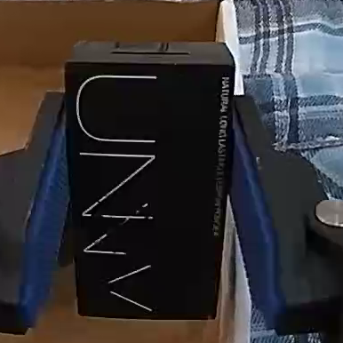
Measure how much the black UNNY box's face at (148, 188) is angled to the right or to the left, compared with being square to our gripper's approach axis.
2 degrees to the left.

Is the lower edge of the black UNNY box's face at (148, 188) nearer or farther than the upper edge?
Farther.

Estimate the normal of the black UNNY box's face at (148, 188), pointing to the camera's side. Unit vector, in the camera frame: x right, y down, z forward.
x=0.01, y=0.46, z=-0.89

